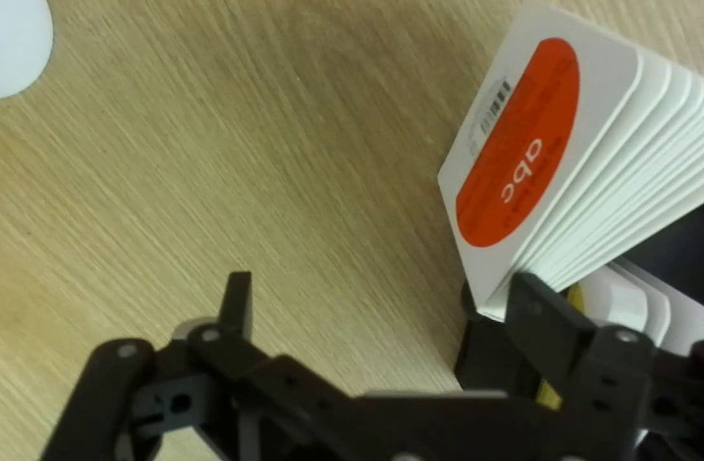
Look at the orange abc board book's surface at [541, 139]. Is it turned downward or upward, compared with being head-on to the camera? up
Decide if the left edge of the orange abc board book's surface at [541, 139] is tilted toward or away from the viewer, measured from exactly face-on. away
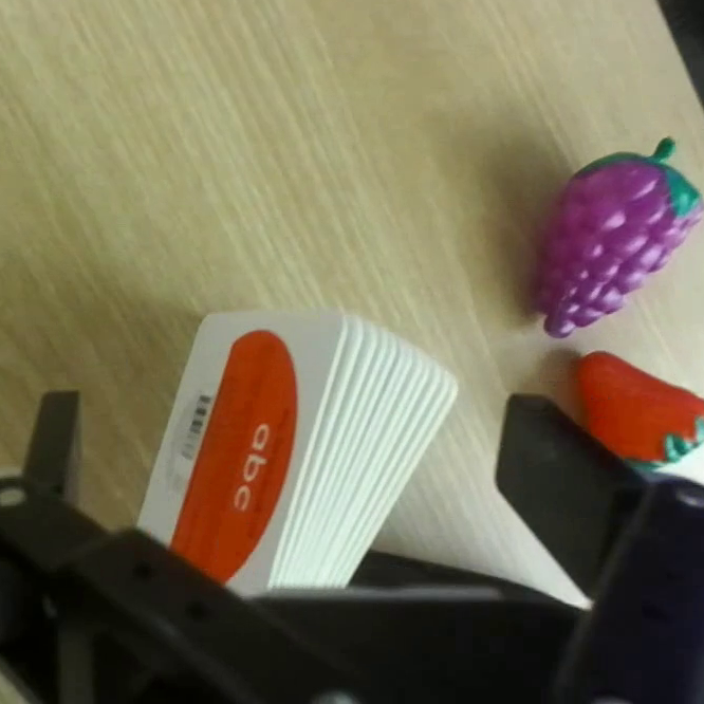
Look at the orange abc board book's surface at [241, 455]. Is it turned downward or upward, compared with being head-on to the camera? up
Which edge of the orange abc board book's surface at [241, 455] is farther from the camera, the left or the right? left
